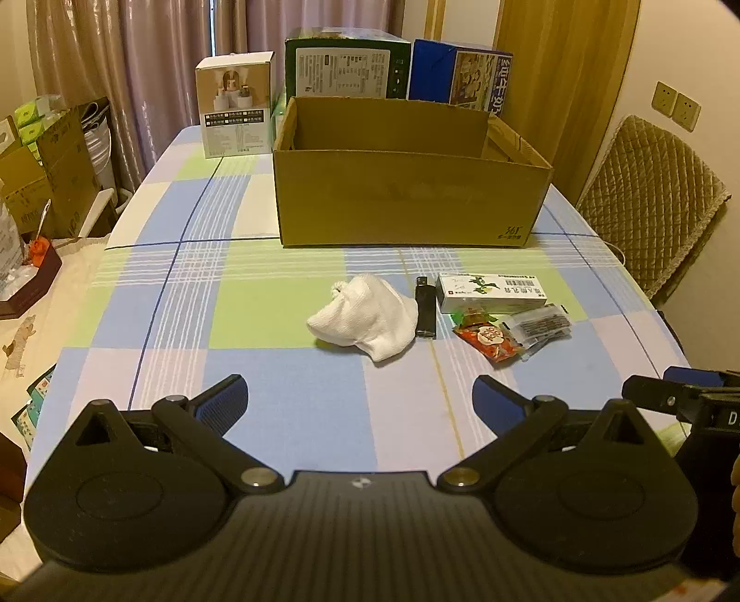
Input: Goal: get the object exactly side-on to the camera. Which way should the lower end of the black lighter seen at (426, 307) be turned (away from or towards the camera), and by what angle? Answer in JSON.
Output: {"turn": "away", "degrees": 41}
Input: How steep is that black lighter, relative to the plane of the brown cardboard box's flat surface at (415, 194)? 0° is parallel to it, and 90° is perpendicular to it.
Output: 80 degrees
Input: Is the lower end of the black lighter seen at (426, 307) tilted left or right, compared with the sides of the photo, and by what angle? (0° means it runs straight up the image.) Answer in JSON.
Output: {"direction": "right", "degrees": 4}
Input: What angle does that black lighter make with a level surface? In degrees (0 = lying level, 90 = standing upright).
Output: 0 degrees
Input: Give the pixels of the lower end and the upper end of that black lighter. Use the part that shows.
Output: (427, 338) and (423, 276)
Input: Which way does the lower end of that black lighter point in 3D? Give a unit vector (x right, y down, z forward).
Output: (-0.06, 0.75, -0.66)
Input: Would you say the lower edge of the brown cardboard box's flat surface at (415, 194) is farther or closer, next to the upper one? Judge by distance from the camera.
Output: Farther
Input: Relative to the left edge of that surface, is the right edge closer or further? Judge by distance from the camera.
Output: Further
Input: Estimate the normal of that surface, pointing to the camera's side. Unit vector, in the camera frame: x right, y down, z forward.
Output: (0.11, 0.77, -0.63)
